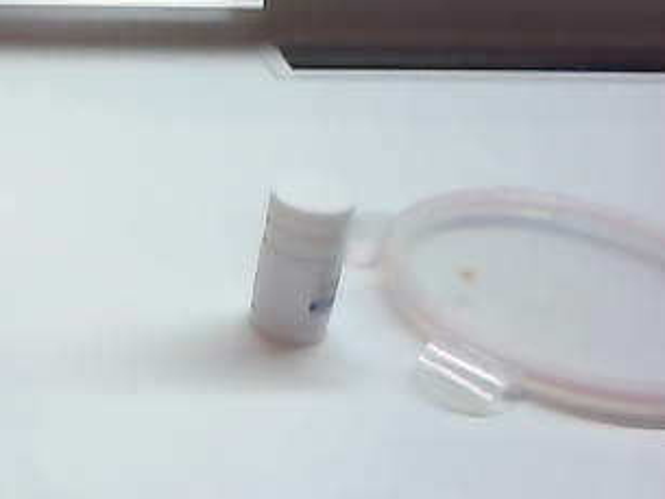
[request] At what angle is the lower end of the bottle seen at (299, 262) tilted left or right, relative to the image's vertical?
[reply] left by 10°
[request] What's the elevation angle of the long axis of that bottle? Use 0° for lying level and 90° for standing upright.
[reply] 89°
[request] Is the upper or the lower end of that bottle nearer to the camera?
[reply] upper
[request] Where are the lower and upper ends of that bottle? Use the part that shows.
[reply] (285, 342) and (313, 181)
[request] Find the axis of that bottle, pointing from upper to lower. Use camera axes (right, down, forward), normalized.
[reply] (-0.16, 0.84, 0.52)
